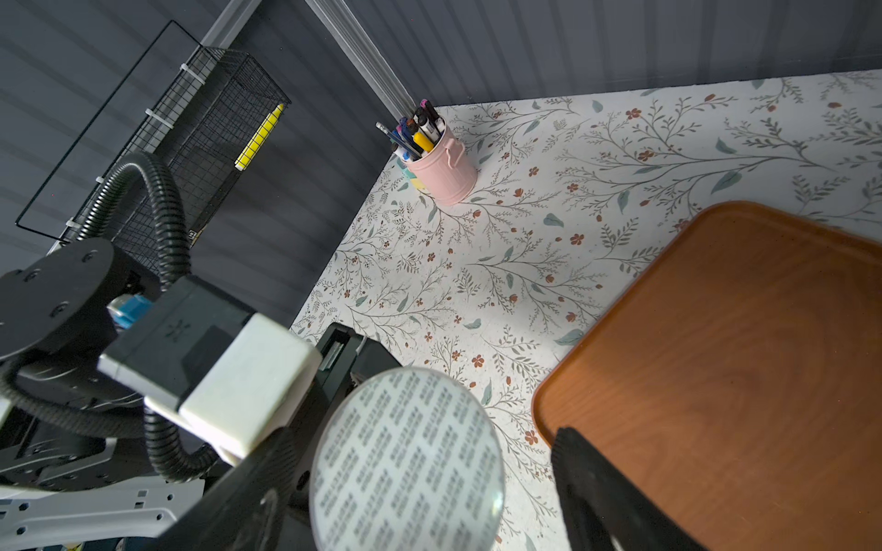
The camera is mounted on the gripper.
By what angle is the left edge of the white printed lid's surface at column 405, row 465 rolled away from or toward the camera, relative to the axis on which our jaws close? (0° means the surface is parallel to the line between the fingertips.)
0 degrees
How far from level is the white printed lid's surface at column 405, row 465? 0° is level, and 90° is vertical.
34 degrees
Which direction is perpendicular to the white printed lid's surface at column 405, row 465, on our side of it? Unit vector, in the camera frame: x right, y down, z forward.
x=0.03, y=-0.54, z=-0.84
